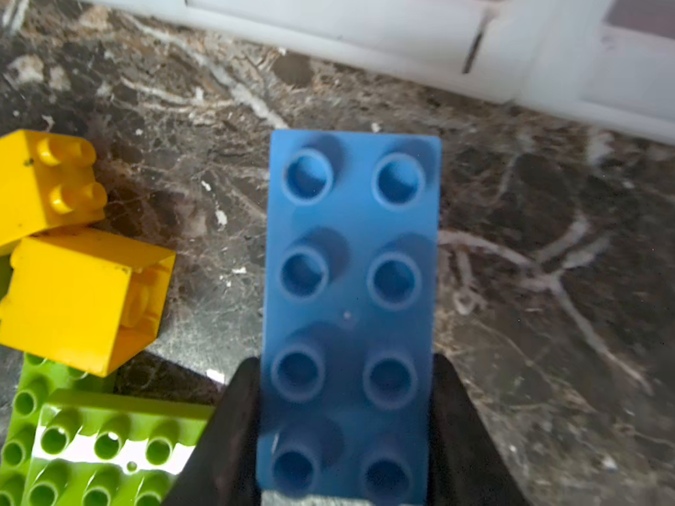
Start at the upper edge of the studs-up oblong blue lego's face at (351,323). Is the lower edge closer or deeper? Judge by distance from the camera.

Deeper

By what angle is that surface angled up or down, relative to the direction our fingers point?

30 degrees up

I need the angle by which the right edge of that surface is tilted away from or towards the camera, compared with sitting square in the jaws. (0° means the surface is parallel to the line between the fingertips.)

5 degrees towards

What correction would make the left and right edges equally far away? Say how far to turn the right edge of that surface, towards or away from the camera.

Turn it 3 degrees away from the camera

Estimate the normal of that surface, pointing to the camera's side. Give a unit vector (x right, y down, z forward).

x=-0.08, y=0.19, z=-0.98

